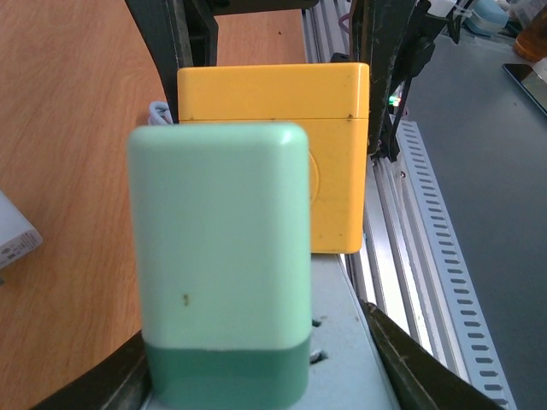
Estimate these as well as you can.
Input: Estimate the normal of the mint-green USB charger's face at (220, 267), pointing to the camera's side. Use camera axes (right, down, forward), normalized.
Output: [0.00, 0.15, -0.99]
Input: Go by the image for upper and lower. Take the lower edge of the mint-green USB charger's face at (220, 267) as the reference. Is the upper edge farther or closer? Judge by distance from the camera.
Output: closer
